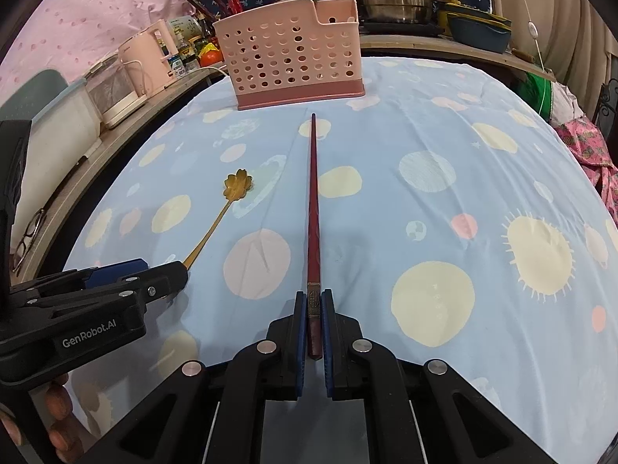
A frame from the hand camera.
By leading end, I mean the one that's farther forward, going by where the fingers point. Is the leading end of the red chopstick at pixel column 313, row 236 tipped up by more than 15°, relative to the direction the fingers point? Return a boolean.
True
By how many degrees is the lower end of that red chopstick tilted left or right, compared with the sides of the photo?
0°
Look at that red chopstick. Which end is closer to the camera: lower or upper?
Lower
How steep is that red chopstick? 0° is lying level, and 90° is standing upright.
2°
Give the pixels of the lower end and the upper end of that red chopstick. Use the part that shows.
column 314, row 359 and column 313, row 113
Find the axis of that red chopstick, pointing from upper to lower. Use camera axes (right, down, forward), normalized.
[-0.01, 0.78, -0.63]
